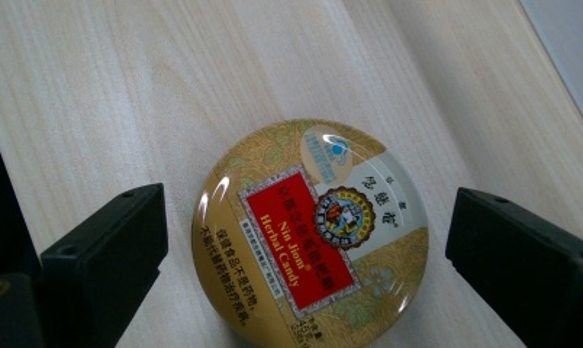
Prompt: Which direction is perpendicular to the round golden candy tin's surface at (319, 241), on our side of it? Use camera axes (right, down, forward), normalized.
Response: (0.04, -0.10, -0.99)

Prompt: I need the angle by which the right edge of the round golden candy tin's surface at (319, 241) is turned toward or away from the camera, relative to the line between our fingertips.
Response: Toward by 1°

